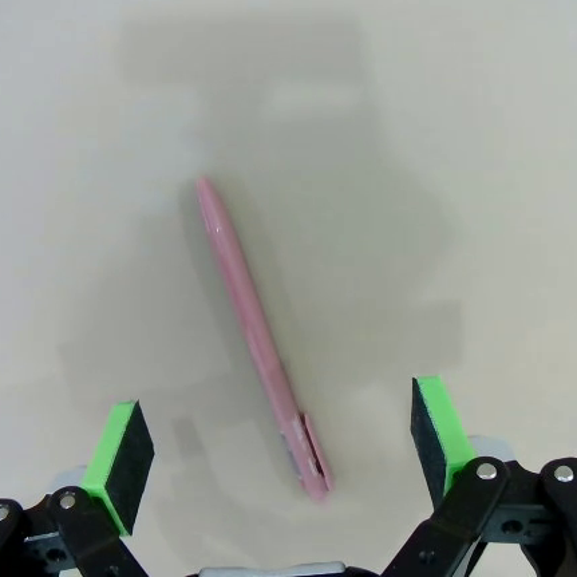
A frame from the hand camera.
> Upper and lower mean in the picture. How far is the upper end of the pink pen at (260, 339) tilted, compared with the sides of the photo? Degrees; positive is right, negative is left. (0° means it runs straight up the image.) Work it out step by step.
Ends: upper (200, 179); lower (323, 499)
Result: -21
